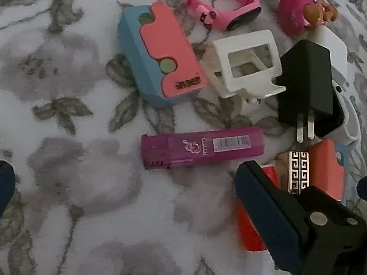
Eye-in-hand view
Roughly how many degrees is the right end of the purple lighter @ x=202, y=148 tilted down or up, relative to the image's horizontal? 6° up.
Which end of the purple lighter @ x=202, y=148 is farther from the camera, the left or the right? Right.
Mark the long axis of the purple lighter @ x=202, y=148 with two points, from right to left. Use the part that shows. x=264, y=141 and x=140, y=153
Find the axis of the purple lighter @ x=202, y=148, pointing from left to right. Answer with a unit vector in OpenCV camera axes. (0.95, -0.07, 0.31)
